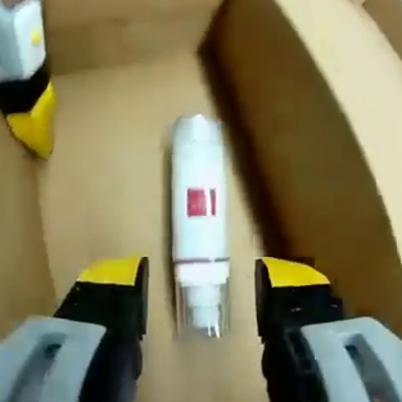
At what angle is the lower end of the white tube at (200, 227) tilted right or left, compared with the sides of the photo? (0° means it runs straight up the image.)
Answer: 1° right
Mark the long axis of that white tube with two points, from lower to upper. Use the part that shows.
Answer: (201, 337) and (197, 114)
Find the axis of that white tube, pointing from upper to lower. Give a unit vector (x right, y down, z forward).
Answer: [0.02, 1.00, -0.09]
